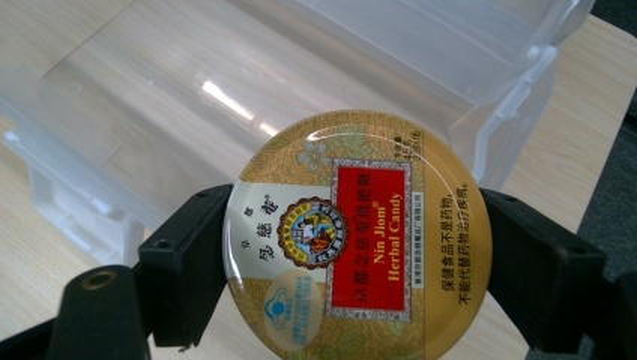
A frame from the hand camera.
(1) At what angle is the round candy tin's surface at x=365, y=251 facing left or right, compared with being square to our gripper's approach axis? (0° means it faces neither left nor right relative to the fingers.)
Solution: 1° left
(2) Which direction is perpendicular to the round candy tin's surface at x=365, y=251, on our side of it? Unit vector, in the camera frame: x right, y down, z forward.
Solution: [-0.01, -0.16, -0.99]
